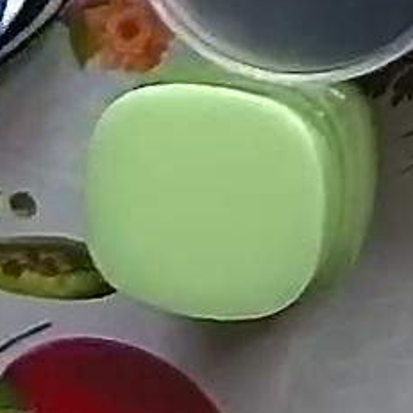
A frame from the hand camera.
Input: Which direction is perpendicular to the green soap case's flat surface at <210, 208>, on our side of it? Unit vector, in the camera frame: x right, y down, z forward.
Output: x=-0.30, y=0.20, z=-0.93
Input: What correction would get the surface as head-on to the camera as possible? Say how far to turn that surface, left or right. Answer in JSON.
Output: {"turn": "right", "degrees": 18}
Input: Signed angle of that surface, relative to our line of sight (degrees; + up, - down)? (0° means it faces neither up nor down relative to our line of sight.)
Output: -12
